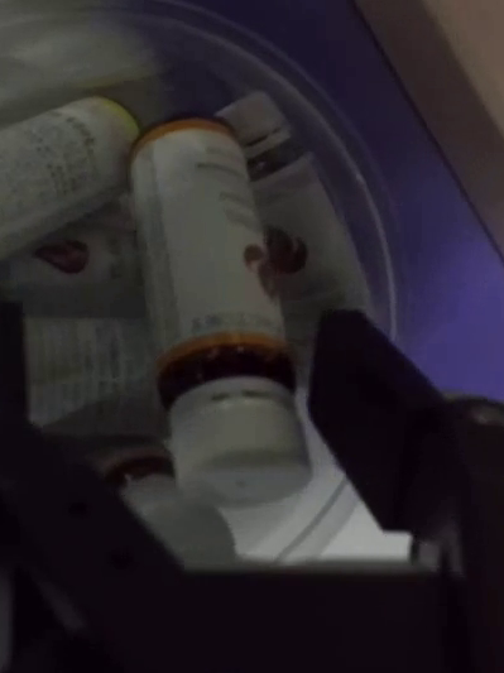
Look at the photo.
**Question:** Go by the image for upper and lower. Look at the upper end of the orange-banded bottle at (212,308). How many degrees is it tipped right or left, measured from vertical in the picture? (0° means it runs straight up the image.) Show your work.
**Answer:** Ends: upper (175,120); lower (252,503)
Result: left by 11 degrees

